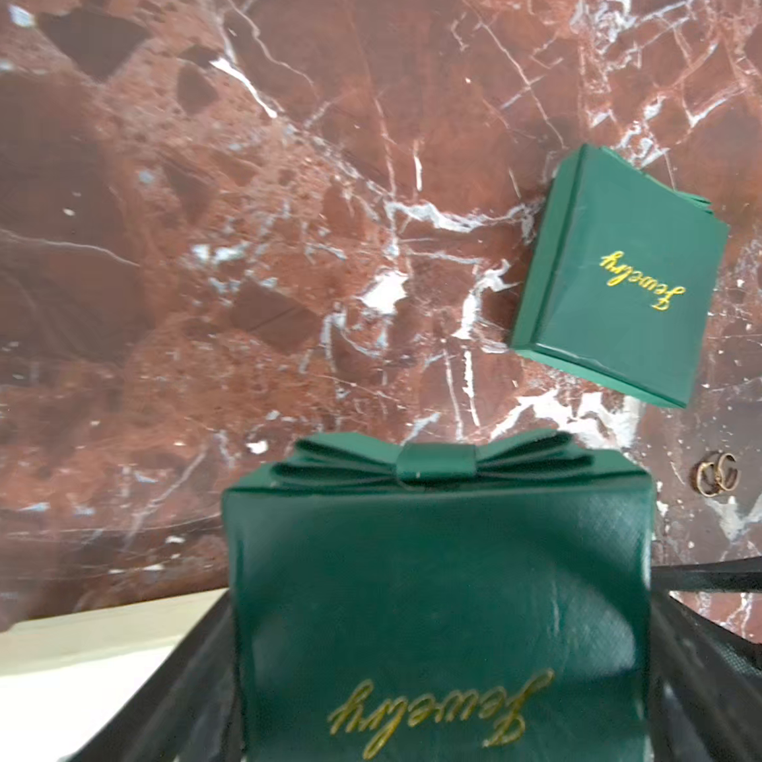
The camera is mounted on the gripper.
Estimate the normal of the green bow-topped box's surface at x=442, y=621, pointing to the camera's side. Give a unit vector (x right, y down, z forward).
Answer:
[-0.12, 0.07, -0.99]
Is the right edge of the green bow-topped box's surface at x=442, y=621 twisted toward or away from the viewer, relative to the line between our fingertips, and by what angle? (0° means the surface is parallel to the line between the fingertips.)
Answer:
Away by 3°.
